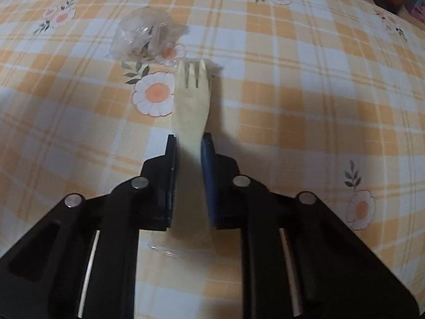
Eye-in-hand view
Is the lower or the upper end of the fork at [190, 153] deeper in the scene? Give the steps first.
Ends: lower [189, 244]; upper [190, 60]
Axis, upper to lower (right, down, forward): x=0.03, y=0.98, z=-0.20
Result: The upper end
